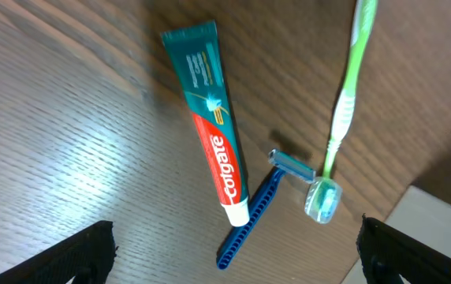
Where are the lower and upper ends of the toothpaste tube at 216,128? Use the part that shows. 241,225 and 189,26
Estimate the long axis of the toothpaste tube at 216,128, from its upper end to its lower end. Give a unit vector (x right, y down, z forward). (0.24, 0.94, 0.25)
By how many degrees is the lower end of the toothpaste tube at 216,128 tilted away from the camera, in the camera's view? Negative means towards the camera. 13
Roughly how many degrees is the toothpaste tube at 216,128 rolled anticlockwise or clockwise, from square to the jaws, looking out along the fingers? anticlockwise by 14 deg
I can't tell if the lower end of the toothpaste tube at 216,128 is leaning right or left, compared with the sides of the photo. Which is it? right
